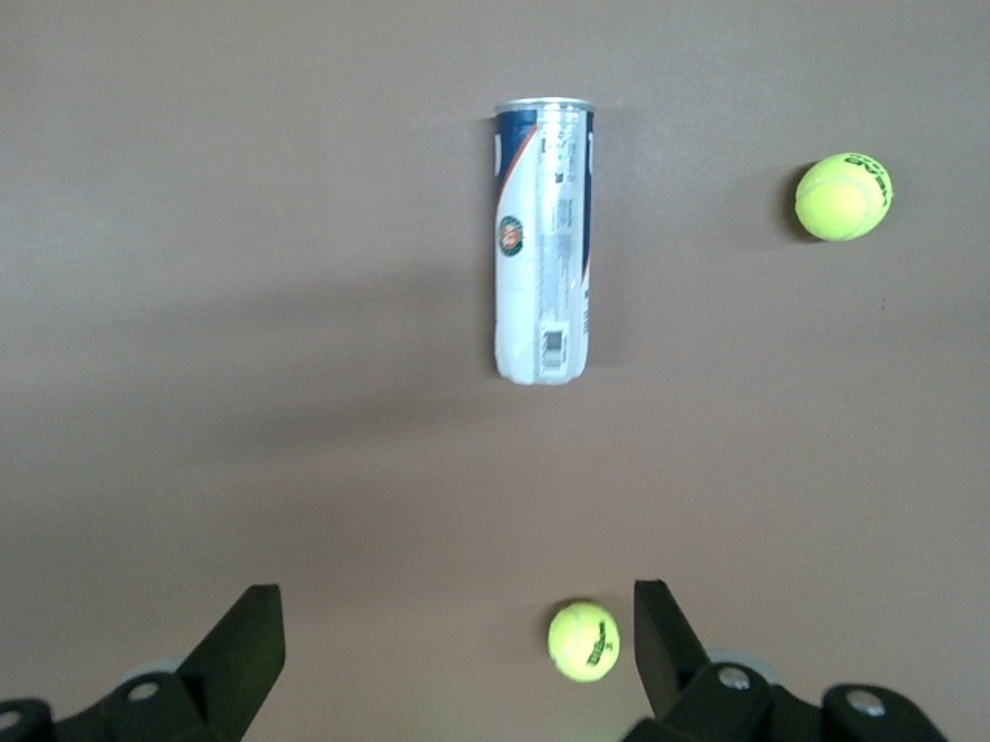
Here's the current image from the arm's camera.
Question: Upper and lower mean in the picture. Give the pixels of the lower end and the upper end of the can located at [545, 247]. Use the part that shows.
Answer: [542, 384] and [547, 98]

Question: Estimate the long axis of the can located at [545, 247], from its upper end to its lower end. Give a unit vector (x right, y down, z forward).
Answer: [0.00, 0.96, 0.27]

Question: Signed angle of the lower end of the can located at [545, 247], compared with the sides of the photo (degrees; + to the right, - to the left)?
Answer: -1

